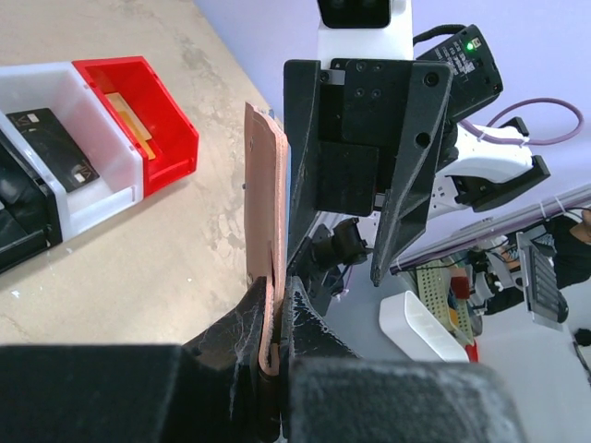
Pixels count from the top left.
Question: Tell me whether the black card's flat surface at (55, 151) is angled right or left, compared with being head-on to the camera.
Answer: Right

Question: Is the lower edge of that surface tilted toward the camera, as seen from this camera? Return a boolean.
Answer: True

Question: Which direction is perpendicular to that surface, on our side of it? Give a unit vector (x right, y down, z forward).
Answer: (0.72, -0.44, -0.55)

